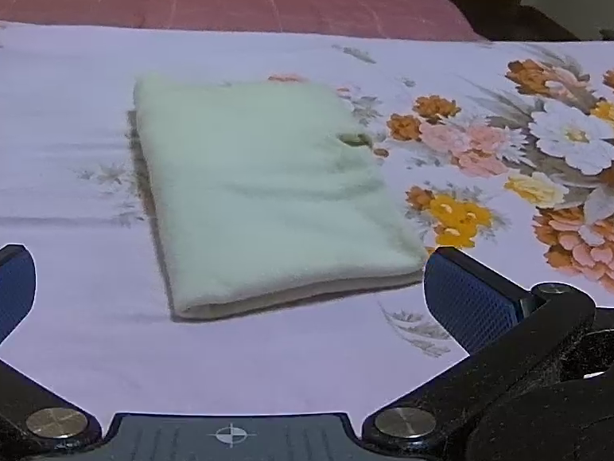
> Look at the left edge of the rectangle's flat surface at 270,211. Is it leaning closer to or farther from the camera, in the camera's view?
Closer
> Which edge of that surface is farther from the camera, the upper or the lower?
Upper
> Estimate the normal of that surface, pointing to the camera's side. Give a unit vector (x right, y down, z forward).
(0.15, -0.70, -0.70)
